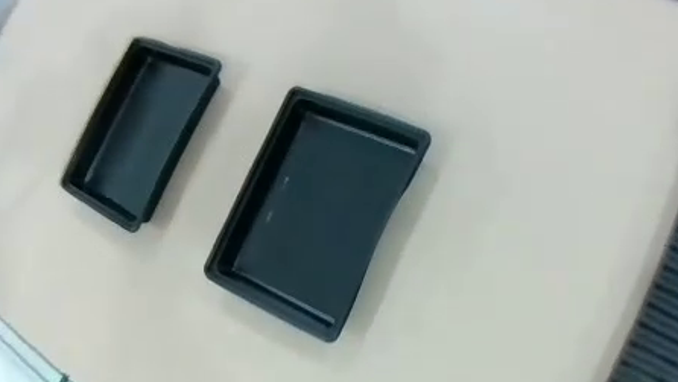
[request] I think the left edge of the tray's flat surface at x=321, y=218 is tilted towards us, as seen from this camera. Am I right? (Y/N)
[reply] N
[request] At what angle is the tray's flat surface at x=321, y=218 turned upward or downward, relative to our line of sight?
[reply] 12 degrees upward
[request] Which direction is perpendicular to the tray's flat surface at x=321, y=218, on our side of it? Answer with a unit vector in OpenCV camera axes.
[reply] (-0.31, -0.25, -0.92)
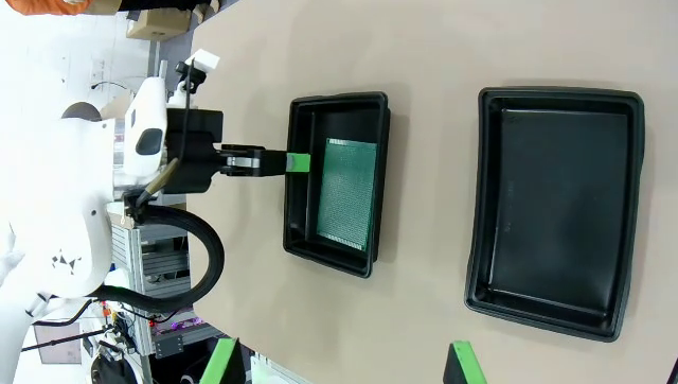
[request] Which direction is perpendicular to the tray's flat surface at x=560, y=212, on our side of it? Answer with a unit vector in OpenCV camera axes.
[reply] (-0.66, 0.02, -0.75)
